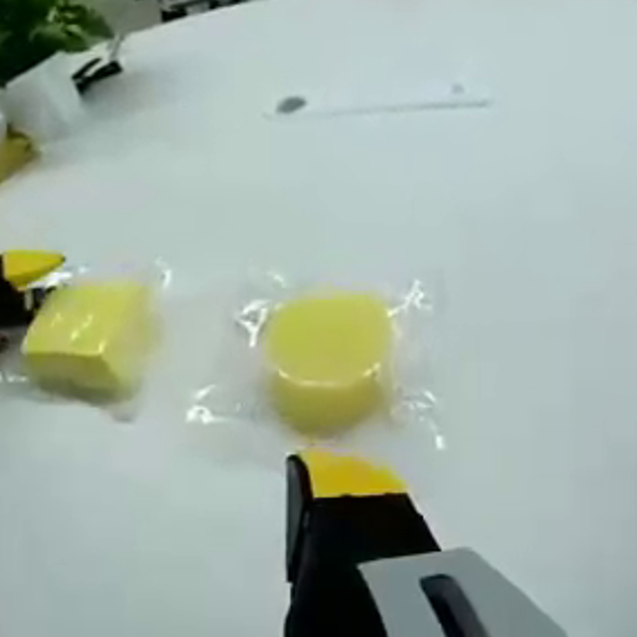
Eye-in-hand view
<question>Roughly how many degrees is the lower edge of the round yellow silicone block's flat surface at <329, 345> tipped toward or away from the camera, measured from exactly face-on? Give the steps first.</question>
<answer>Normal (right, down, forward): x=-0.16, y=-0.62, z=-0.77
Result: Toward the camera by 36 deg</answer>
